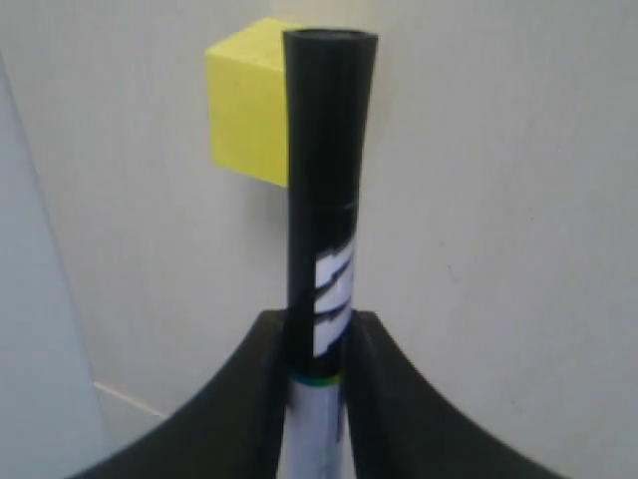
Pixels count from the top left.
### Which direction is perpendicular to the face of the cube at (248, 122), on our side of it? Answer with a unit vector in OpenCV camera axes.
x=-0.37, y=0.62, z=-0.69

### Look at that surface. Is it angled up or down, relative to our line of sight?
Down

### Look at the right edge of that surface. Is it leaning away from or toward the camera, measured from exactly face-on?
Toward the camera

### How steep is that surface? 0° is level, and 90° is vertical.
2 degrees

